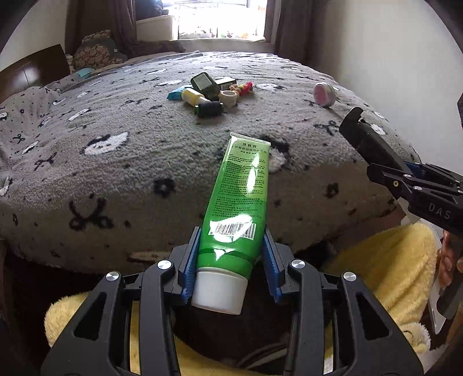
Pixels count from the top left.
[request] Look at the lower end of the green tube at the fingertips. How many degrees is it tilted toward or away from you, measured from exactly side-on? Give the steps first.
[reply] Ends: lower x=216, y=312; upper x=250, y=135
Axis, upper to lower (right, down, forward): x=-0.16, y=0.70, z=-0.70
Result: 44 degrees toward
